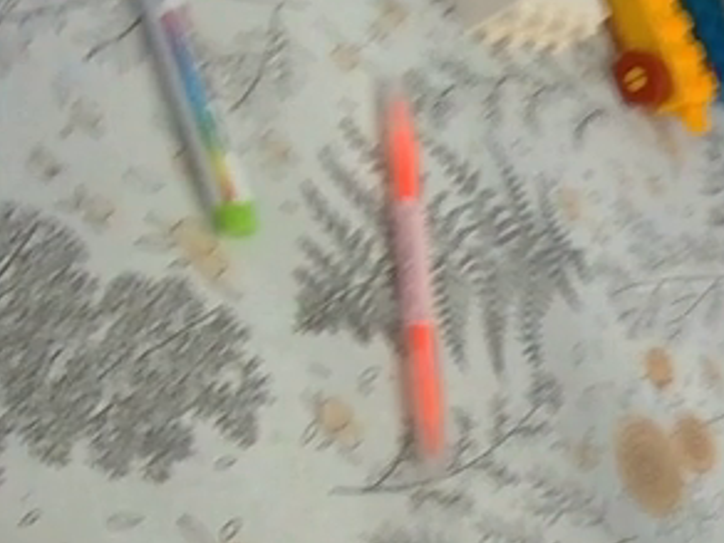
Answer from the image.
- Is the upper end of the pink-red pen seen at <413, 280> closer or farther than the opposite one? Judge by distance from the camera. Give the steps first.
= Ends: upper <395, 90>; lower <430, 457>
Axis, lower to upper (right, down, forward): x=-0.02, y=-0.87, z=0.49
Result: Farther
